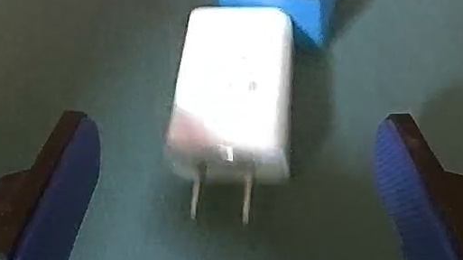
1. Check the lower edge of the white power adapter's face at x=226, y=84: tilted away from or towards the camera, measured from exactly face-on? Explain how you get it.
Normal (right, down, forward): (-0.11, -0.43, -0.90)
Result: Towards the camera.
